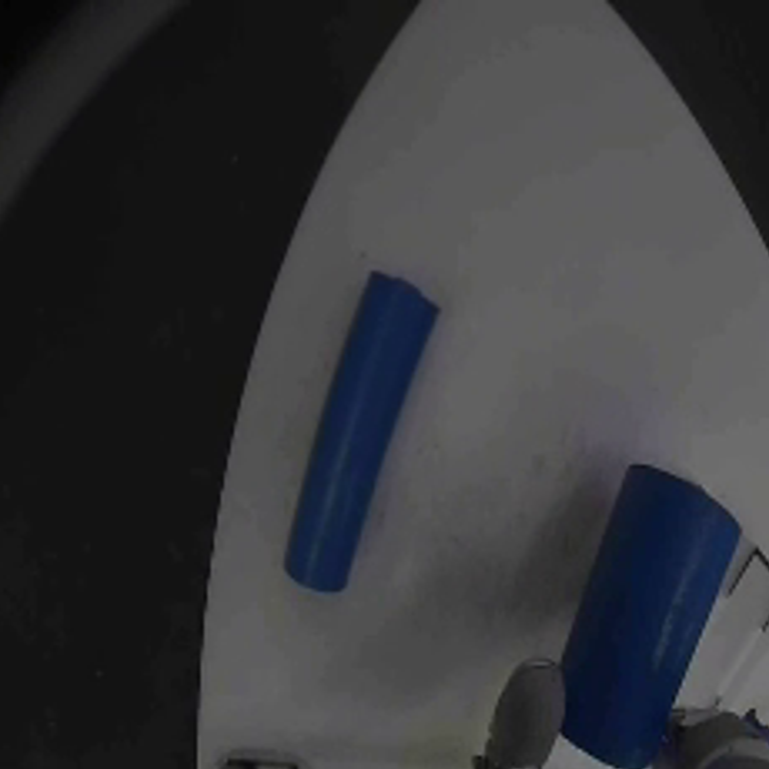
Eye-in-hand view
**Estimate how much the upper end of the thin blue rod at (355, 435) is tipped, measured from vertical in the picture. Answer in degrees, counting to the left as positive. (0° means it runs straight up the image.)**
-19

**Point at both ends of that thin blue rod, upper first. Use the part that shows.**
(415, 286) and (310, 587)

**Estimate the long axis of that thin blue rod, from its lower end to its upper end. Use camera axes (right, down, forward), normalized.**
[0.41, -0.91, -0.05]

